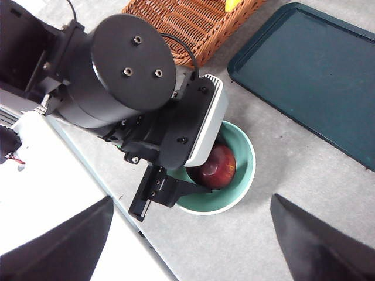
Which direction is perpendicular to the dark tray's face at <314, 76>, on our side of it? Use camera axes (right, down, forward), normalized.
[-0.33, -0.37, -0.87]
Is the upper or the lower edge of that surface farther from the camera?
The upper edge
